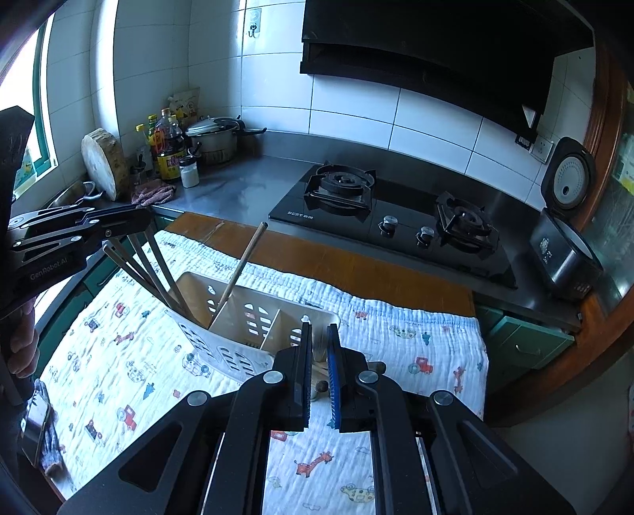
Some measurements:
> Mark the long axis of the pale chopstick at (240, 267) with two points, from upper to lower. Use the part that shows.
(265, 221) and (216, 314)
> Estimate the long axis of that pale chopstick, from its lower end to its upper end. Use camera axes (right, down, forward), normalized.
x=0.55, y=-0.74, z=-0.38
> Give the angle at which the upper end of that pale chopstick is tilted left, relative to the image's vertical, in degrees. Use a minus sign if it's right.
-28
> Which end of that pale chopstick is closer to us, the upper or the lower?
Upper
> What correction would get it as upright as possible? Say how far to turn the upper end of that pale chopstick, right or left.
Turn it left by 31 degrees
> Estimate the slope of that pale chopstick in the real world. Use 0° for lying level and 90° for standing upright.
59 degrees
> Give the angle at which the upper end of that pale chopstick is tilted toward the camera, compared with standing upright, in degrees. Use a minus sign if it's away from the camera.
-1
